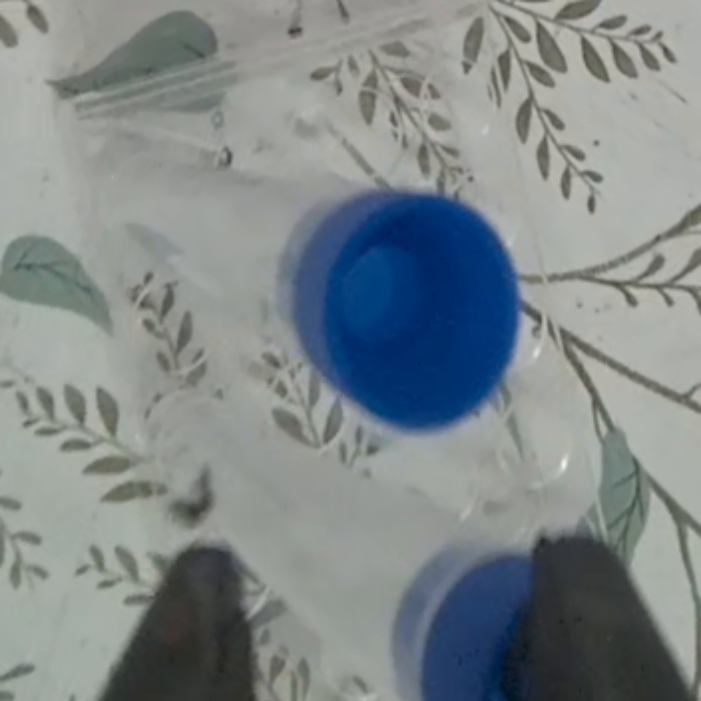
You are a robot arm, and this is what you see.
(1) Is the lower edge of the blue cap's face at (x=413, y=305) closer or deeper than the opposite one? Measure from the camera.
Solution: deeper
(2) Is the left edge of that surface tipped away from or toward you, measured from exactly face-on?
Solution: toward me
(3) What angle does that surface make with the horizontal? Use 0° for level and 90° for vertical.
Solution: 9 deg
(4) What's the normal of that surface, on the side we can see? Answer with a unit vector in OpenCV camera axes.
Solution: x=0.15, y=0.22, z=-0.96
